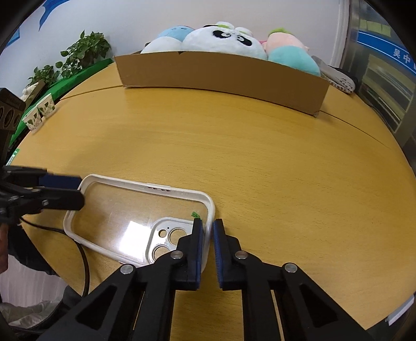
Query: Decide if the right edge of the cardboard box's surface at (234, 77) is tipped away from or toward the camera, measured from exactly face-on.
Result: Toward.
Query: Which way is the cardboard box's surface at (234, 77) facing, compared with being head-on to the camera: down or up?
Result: Down.
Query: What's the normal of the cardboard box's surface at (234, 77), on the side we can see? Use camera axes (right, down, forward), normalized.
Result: [-0.29, 0.79, -0.54]
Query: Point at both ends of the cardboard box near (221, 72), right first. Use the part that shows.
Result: (324, 102) and (114, 74)
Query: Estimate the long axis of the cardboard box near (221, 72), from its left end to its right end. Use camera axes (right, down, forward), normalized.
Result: [0.96, 0.24, -0.16]
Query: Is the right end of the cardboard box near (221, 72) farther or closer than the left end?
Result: Closer.
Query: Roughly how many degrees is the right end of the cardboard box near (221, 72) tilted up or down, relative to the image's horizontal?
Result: 8 deg down.
